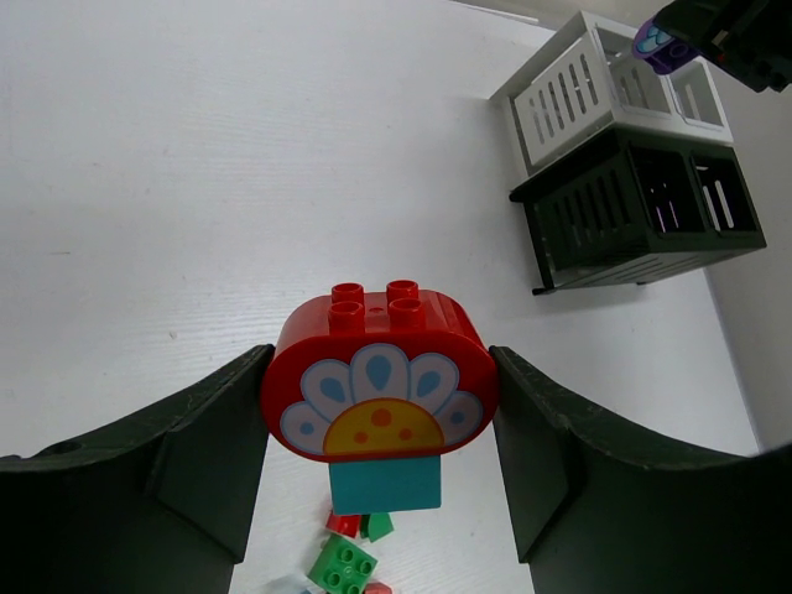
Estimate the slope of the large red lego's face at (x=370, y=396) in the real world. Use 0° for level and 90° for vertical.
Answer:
43 deg
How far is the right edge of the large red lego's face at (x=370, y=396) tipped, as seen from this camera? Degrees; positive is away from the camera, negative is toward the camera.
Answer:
0
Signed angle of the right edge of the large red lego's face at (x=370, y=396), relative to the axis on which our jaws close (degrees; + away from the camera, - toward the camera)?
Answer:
3
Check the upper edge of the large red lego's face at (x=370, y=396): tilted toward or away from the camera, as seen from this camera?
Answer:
Toward
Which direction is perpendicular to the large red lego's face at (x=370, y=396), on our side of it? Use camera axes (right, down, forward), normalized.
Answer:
[0.05, 0.35, -0.93]
